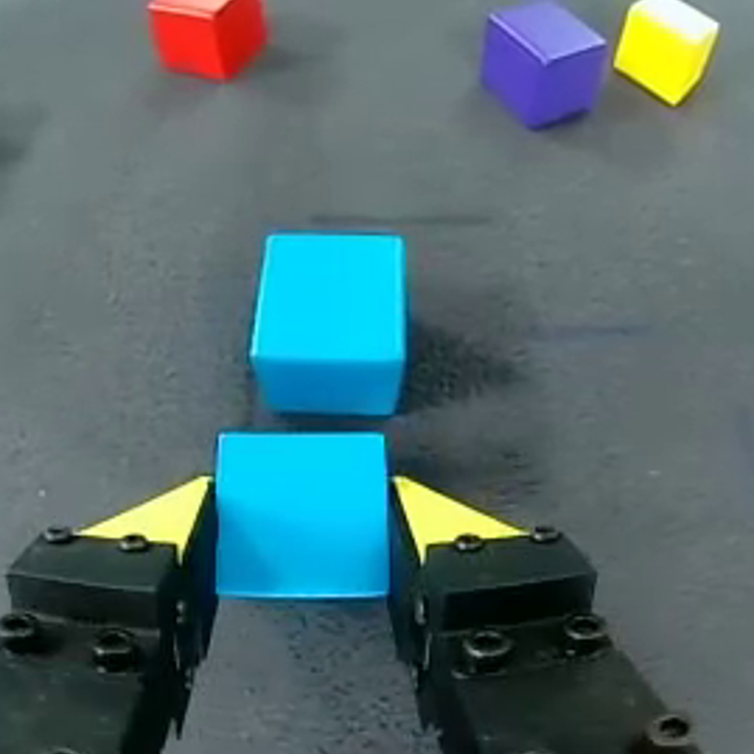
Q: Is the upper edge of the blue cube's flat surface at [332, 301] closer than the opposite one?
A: no
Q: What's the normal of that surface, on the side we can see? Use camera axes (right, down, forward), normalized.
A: (0.03, -0.39, -0.92)
